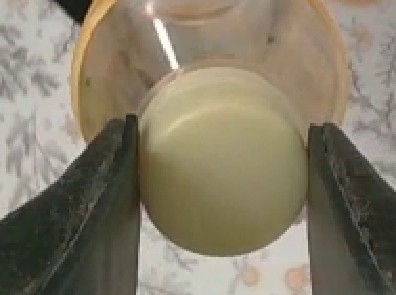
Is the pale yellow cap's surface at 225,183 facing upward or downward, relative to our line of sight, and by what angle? 24 degrees downward
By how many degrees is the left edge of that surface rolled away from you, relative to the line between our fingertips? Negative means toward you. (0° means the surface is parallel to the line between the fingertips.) -4
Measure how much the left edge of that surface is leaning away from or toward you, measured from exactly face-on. 3 degrees toward me
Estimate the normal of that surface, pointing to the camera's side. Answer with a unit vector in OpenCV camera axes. (0.01, 0.37, -0.93)
